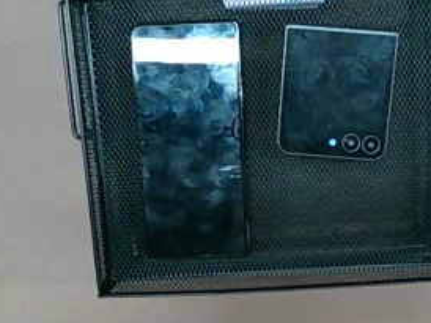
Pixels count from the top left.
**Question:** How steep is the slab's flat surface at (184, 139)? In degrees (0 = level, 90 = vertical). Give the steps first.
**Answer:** Normal (right, down, forward): x=-0.13, y=0.13, z=-0.98
Up: x=-0.10, y=0.09, z=-0.99
Result: 3°

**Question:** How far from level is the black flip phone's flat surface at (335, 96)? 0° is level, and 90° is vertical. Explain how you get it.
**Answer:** Normal (right, down, forward): x=-0.13, y=0.12, z=-0.98
Up: x=-0.10, y=0.09, z=-0.99
Result: 2°

